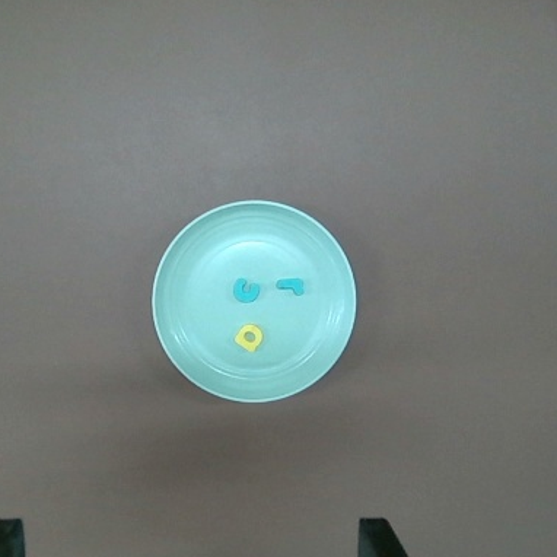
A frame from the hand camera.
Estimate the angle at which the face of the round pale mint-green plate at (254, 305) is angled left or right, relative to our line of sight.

2° right.

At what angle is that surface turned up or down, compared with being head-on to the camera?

7° down.

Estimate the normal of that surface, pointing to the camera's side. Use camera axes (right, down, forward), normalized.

x=0.08, y=0.07, z=-0.99

